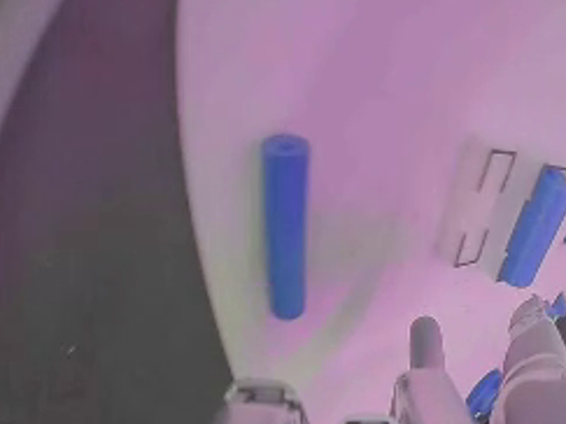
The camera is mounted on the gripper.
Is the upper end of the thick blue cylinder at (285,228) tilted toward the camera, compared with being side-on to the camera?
Yes.
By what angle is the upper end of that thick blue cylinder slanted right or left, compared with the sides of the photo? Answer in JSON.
{"direction": "left", "degrees": 1}
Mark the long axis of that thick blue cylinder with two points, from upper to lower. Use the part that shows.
(287,135) and (289,318)
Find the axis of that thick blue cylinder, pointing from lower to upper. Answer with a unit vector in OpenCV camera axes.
(-0.03, -0.89, -0.46)
